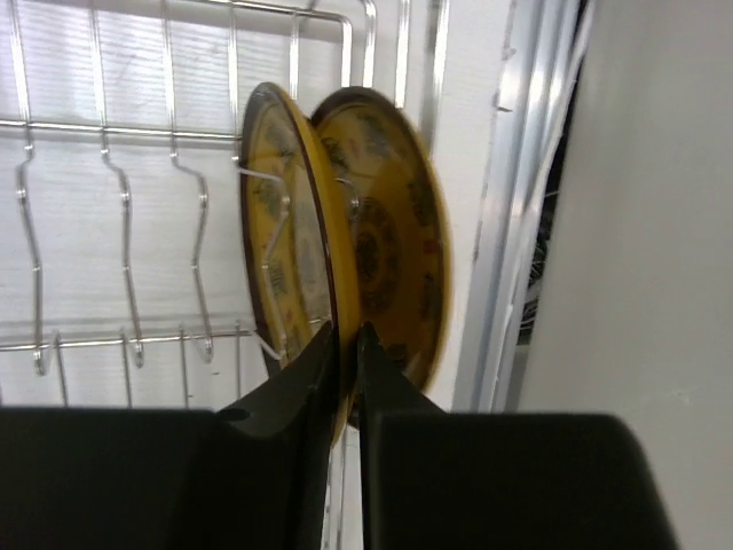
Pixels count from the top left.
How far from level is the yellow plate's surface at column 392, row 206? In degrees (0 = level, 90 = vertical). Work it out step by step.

Normal (right, down, forward): (-0.80, 0.12, -0.59)
Up: (0.29, 0.27, -0.92)
Result: 70°

